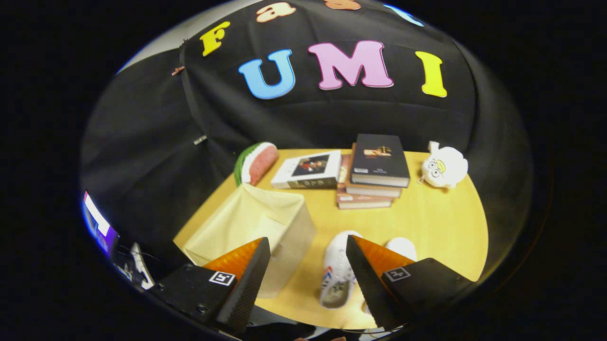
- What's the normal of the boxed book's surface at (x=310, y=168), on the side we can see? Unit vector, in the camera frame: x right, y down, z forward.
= x=-0.38, y=-0.78, z=-0.50
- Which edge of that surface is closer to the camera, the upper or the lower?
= Lower
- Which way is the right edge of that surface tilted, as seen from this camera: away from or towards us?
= Towards
